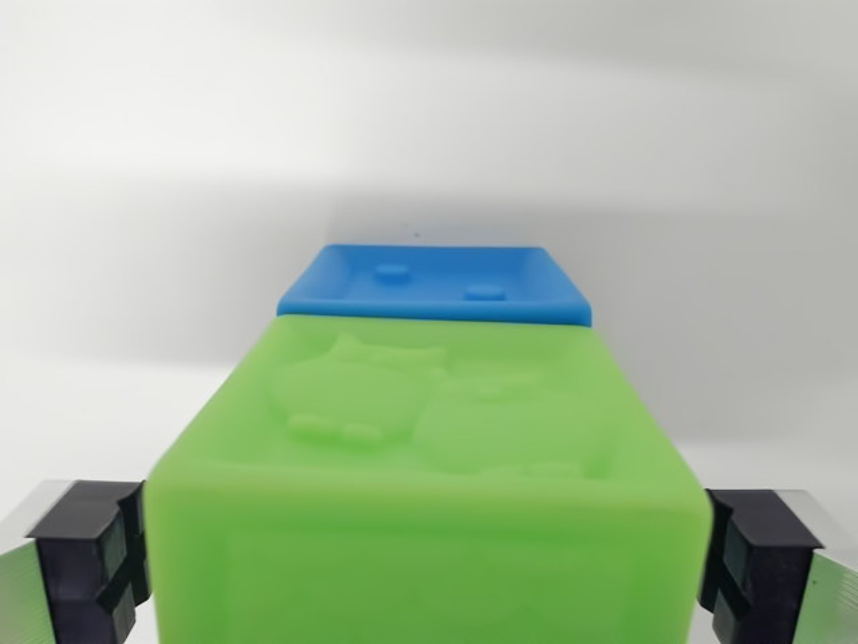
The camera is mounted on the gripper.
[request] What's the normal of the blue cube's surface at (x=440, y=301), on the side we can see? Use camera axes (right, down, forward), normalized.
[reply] (0.01, -0.96, -0.28)
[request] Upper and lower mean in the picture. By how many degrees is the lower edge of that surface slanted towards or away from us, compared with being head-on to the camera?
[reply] Towards us by 75°.
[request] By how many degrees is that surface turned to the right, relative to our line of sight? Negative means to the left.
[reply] 3
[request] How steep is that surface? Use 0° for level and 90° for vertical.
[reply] 90°.
